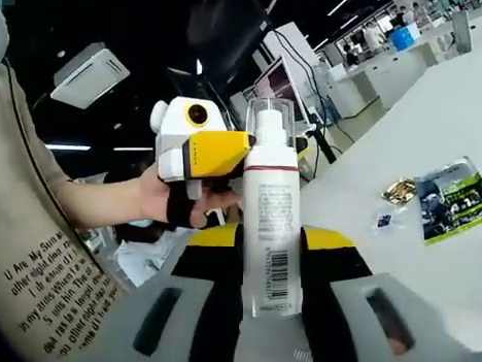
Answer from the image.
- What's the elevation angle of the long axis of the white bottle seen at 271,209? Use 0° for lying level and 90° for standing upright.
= 49 deg
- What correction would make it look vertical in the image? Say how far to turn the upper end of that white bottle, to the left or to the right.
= 0 deg
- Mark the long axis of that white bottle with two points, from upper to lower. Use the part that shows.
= 271,99 and 270,316
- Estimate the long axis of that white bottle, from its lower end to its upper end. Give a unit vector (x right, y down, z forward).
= [0.04, -0.99, 0.11]
